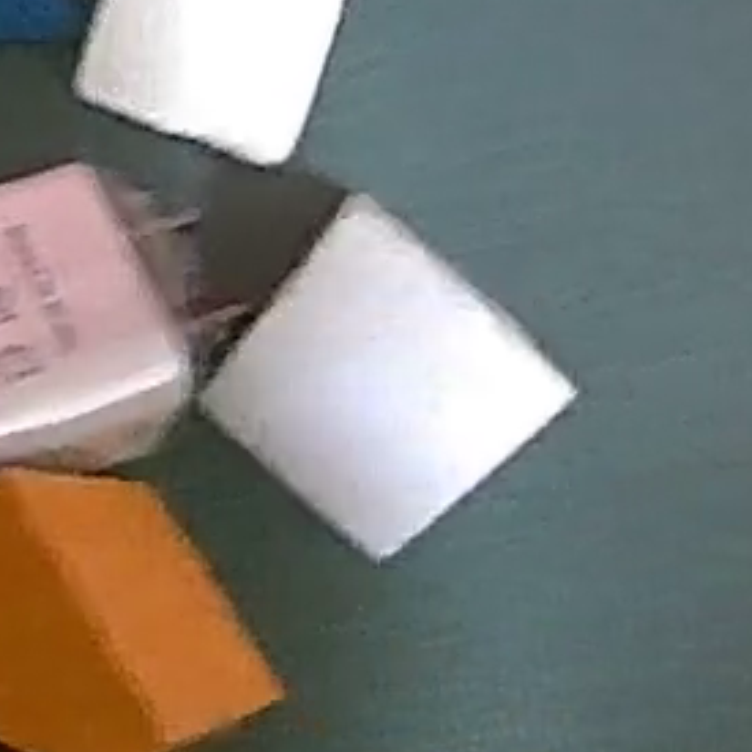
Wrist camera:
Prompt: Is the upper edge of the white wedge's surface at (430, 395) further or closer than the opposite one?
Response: closer

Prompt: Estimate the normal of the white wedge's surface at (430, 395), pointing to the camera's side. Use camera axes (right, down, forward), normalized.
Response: (-0.38, 0.64, -0.67)

